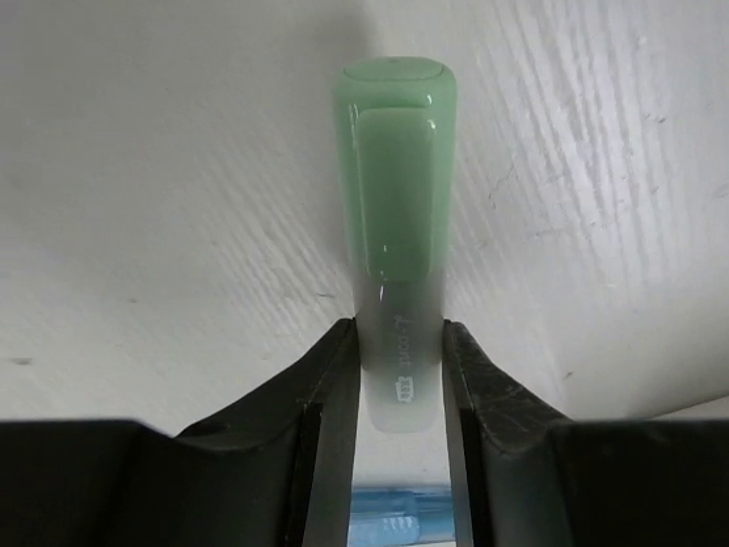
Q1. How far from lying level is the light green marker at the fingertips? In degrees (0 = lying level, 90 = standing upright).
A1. 13 deg

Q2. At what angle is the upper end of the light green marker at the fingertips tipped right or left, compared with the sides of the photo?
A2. Left by 1 deg

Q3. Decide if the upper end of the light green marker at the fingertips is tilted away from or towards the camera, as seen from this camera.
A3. Towards the camera

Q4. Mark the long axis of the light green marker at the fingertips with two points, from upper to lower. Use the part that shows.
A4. x=392, y=58 and x=400, y=431

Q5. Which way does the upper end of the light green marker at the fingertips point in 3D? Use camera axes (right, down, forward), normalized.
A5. x=-0.06, y=-0.72, z=-0.69

